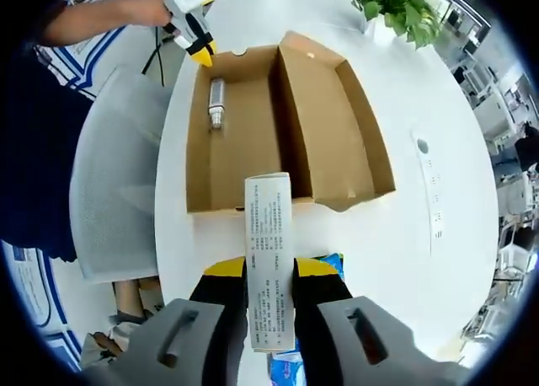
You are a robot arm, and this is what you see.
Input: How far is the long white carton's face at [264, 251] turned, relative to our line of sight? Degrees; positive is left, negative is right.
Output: 7
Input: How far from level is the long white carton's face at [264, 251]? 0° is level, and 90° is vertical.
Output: 7°
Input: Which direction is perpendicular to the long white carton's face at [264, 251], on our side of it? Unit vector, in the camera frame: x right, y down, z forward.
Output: [-0.10, -0.28, -0.96]
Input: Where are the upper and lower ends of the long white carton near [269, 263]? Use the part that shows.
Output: [267, 173] and [271, 351]
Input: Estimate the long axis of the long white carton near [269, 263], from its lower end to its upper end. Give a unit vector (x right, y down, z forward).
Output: [-0.02, -0.96, 0.27]
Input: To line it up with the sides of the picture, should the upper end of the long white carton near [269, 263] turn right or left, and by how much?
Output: turn it right by 1°
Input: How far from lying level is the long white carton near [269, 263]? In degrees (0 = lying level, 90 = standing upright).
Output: 6°
